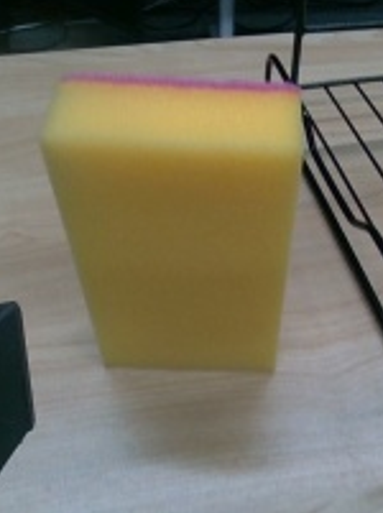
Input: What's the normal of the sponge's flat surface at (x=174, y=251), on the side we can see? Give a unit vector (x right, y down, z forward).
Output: [-0.07, 0.73, -0.68]
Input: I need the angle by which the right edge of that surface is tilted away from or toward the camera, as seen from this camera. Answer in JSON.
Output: {"direction": "toward", "degrees": 8}
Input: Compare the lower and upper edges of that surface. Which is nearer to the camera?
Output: the upper edge
